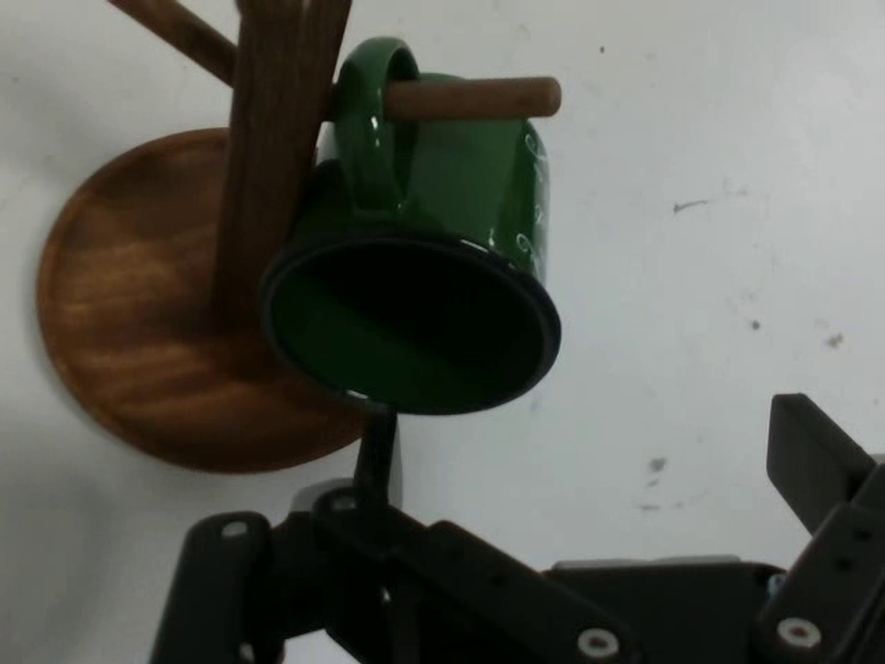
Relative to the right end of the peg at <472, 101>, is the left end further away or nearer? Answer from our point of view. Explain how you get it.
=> Ends: left <384, 102>; right <560, 98>
Axis, right to left (right, down, forward): x=-0.93, y=-0.08, z=0.37
Result: Further away
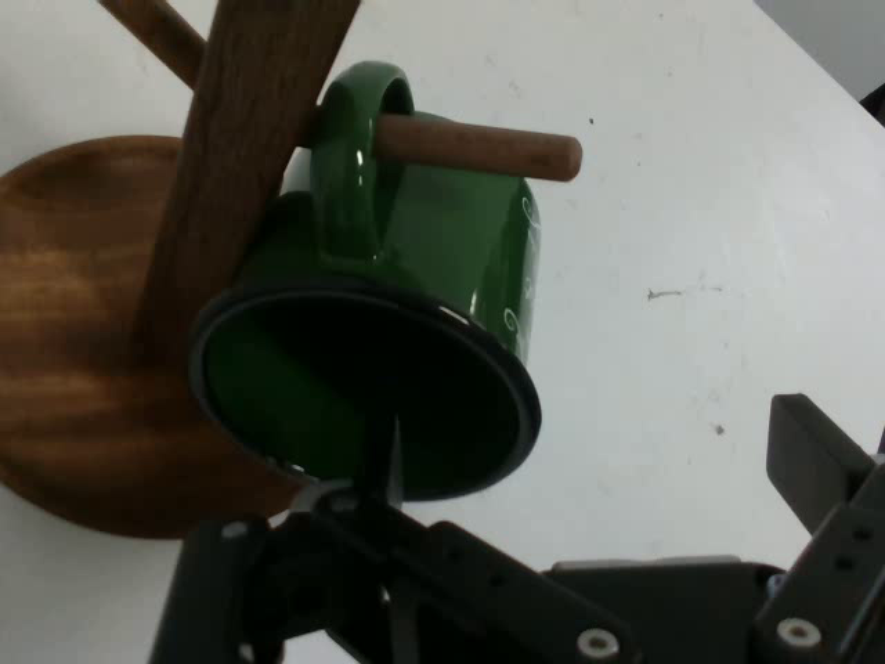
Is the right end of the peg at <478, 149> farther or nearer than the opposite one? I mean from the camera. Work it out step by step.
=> Ends: right <581, 163>; left <376, 135>
Axis, left to right (right, down, forward): x=0.94, y=0.19, z=-0.27
Result: Nearer
